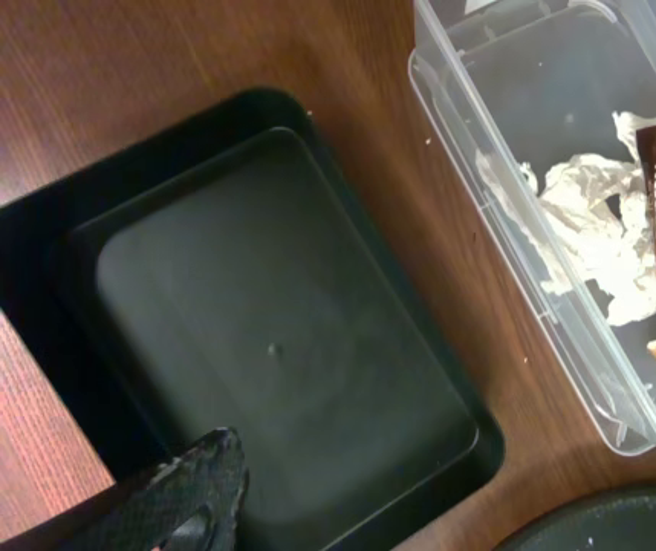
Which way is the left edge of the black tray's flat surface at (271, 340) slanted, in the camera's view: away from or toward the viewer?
away from the viewer

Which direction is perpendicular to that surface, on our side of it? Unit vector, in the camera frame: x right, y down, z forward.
[-0.14, -0.06, -0.99]

